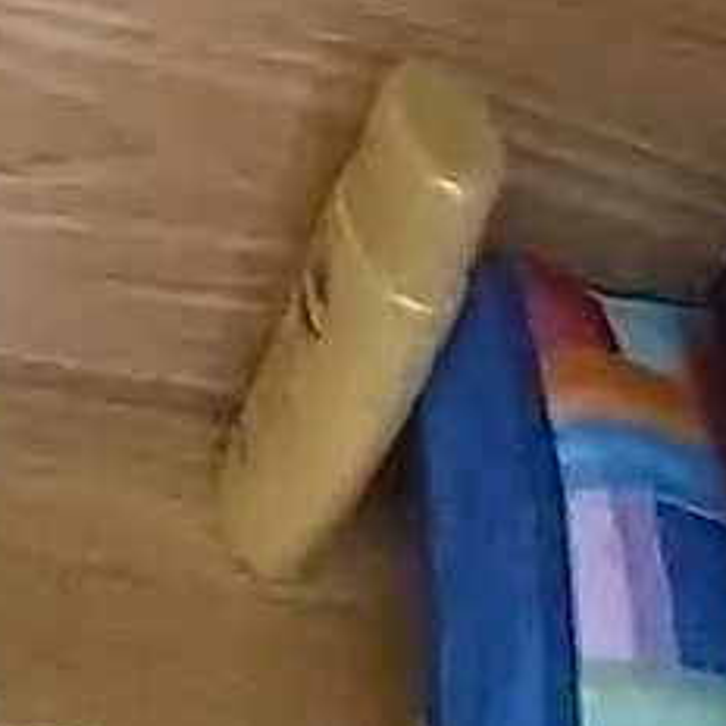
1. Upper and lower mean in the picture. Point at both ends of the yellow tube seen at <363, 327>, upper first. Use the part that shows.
<463, 77> and <248, 571>
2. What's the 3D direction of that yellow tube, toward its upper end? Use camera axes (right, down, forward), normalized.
[0.34, -0.74, -0.58]
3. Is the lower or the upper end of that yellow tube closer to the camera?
Upper
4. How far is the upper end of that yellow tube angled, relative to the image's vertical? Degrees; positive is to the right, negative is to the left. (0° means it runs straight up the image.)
24
